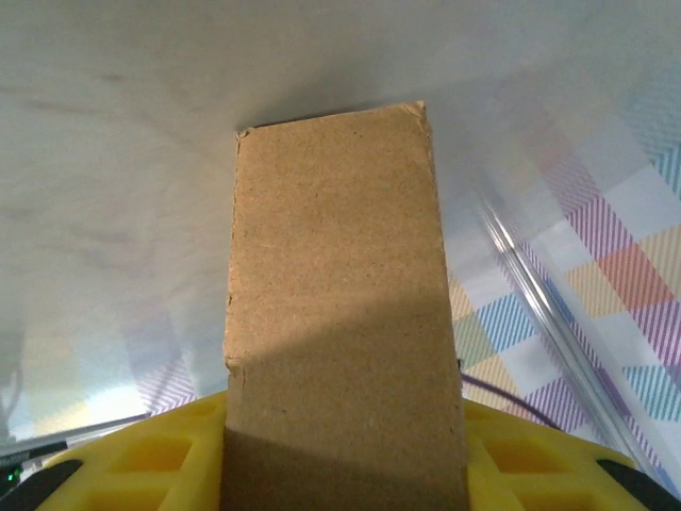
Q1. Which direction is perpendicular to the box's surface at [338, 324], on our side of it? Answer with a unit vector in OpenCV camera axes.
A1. x=-0.14, y=-0.32, z=-0.94

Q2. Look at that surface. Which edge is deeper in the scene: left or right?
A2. The left edge.

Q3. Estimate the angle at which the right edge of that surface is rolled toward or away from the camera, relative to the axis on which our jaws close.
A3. Toward the camera by 9 deg.

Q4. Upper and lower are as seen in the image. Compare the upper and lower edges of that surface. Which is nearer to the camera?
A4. The lower edge.

